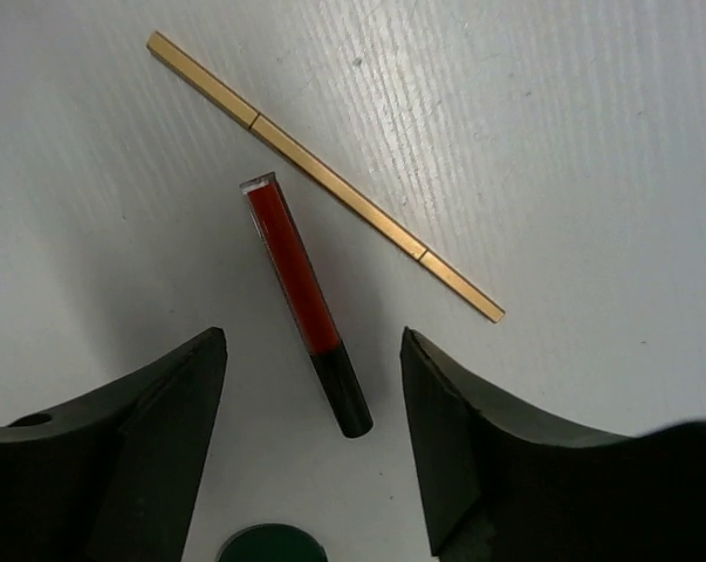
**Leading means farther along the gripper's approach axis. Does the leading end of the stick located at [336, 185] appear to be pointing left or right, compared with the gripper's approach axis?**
left

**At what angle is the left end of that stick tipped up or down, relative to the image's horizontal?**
up by 38°

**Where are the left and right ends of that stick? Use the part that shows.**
[149, 38] and [502, 317]

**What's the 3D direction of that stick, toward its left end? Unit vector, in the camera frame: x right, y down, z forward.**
[-0.78, -0.58, -0.23]

